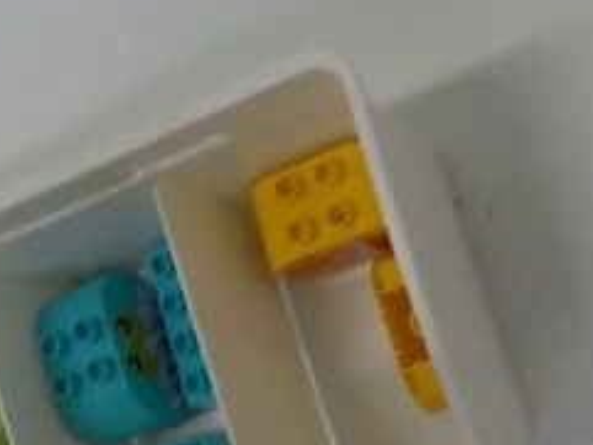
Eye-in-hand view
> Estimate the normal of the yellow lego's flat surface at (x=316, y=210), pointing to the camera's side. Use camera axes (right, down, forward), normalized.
[-0.51, -0.12, -0.85]
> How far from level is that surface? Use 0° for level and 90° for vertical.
0°
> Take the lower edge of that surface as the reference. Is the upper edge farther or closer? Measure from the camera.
farther
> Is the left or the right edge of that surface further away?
left
